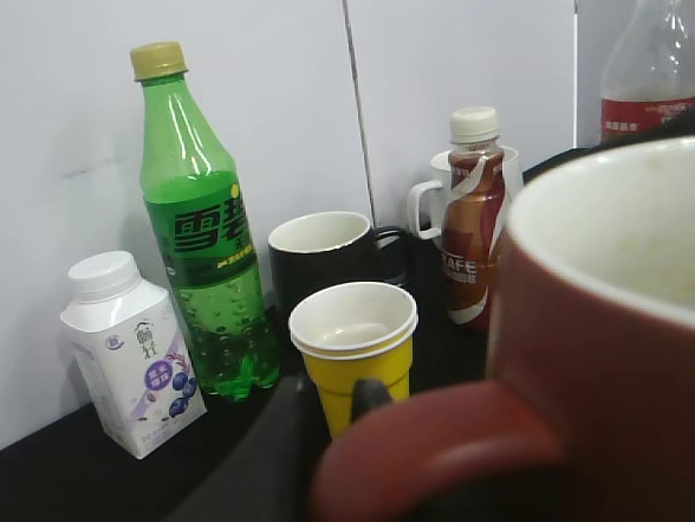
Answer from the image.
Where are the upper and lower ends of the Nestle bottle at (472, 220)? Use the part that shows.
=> (479, 106) and (466, 329)
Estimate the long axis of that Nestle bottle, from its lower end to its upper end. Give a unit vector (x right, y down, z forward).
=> [-0.01, -0.96, -0.28]
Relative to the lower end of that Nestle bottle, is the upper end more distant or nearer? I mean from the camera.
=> nearer
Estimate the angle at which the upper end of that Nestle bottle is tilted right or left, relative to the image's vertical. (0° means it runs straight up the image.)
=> 3 degrees right
